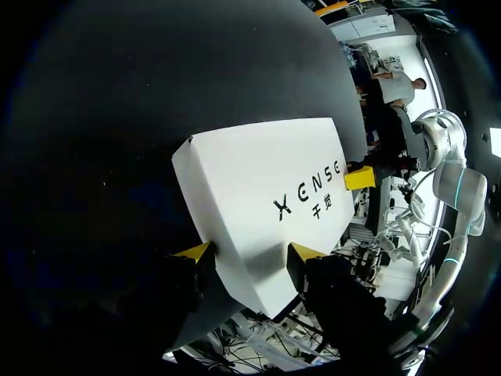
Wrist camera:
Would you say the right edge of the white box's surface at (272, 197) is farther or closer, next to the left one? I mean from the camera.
farther
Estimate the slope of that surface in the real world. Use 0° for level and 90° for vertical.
5 degrees
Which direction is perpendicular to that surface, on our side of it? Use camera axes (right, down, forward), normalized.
[0.58, -0.01, -0.81]
